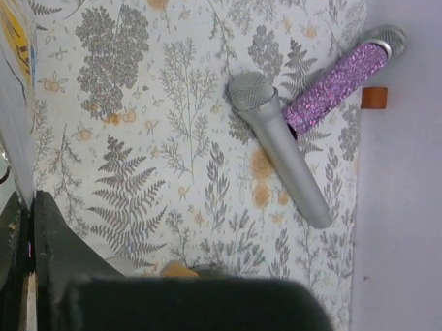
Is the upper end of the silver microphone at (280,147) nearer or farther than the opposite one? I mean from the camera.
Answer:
nearer
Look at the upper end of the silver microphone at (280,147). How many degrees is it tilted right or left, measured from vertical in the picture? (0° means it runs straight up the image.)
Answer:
28° left
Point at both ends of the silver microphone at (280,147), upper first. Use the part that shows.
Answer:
(240,73) and (323,228)
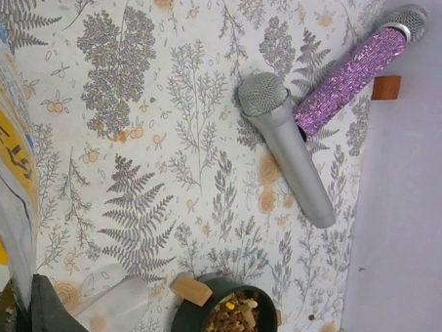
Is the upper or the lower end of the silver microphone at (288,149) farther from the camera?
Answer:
lower
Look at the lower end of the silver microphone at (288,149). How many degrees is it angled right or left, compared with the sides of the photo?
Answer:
26° right
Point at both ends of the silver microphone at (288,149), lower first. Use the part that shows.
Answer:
(327,227) and (251,74)
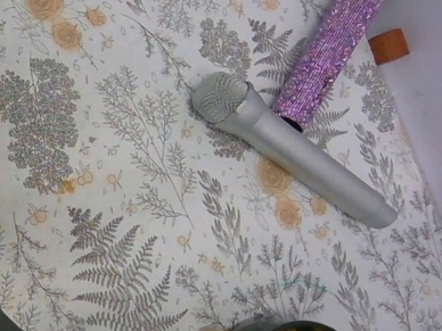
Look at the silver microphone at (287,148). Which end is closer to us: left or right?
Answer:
left
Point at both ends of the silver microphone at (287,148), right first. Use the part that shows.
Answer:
(389,224) and (200,82)
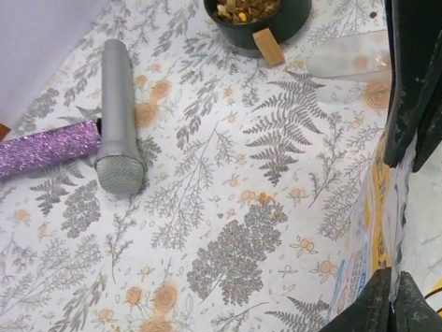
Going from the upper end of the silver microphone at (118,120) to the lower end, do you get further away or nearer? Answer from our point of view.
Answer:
nearer
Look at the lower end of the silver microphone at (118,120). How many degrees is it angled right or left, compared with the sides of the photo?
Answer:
1° right
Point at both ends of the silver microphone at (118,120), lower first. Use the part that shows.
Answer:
(119,194) and (116,40)
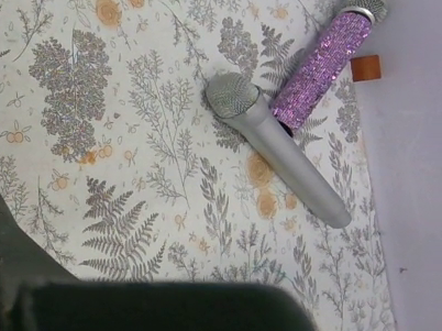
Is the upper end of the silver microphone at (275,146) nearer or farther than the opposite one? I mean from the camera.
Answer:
nearer
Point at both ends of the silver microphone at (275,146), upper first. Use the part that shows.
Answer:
(215,76) and (344,226)
